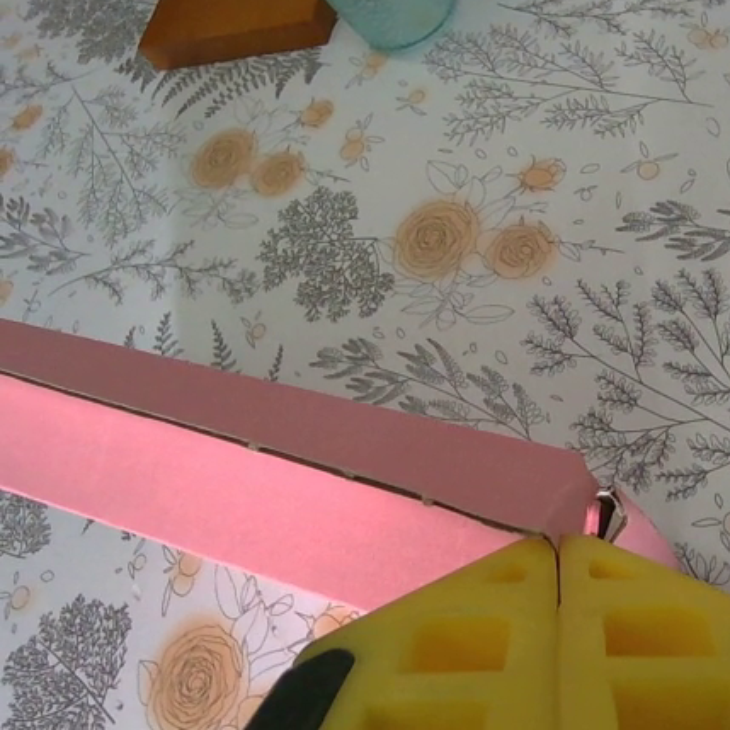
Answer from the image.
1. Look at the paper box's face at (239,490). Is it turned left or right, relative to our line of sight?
Left.
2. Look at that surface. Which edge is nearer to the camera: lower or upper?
The upper edge.
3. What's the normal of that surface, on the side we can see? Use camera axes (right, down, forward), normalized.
[-0.59, 0.17, -0.79]
